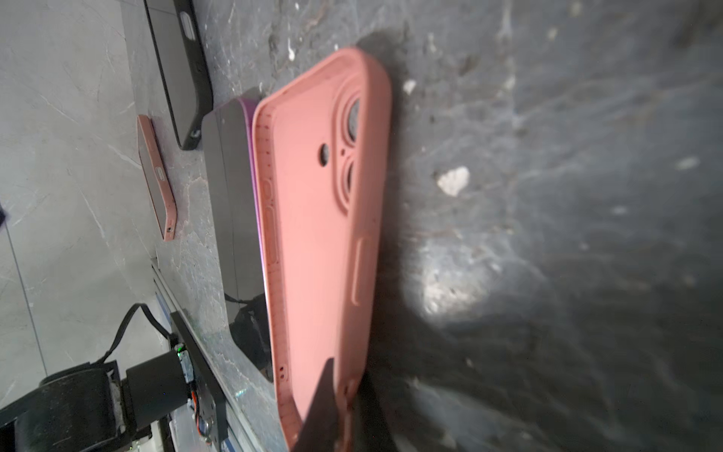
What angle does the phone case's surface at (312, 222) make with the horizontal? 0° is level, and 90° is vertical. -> 1°
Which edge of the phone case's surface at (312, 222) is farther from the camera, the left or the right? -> Left
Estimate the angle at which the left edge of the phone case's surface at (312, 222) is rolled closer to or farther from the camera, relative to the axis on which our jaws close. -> Farther by 46°
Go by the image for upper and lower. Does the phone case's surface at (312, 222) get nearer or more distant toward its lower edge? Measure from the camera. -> More distant
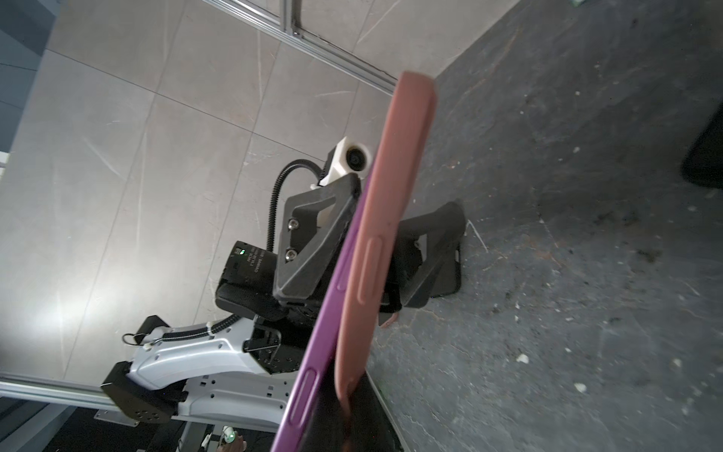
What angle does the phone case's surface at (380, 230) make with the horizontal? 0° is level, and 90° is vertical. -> 81°
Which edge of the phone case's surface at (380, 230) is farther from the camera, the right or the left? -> Right
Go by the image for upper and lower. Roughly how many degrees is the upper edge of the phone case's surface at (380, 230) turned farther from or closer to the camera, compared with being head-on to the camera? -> Closer by 4°
